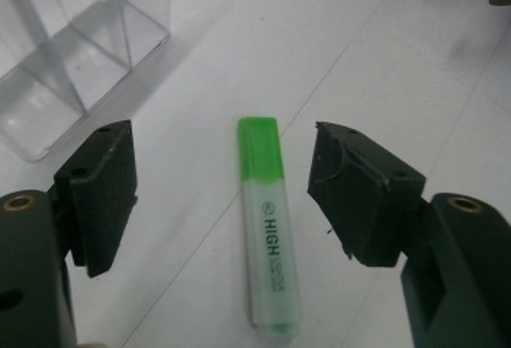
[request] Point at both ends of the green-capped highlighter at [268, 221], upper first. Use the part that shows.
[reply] [257, 116] and [279, 337]
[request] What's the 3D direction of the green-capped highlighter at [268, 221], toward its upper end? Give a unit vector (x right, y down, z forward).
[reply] (-0.09, -0.95, 0.29)
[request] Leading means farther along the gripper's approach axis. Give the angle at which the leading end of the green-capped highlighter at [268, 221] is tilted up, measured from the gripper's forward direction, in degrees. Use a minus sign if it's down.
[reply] 55
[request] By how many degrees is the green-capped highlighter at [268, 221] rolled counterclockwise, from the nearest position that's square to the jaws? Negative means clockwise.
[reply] 3
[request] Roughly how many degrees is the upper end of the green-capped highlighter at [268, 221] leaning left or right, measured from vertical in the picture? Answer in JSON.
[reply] {"direction": "left", "degrees": 6}
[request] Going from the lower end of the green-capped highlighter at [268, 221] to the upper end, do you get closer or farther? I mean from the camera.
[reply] farther
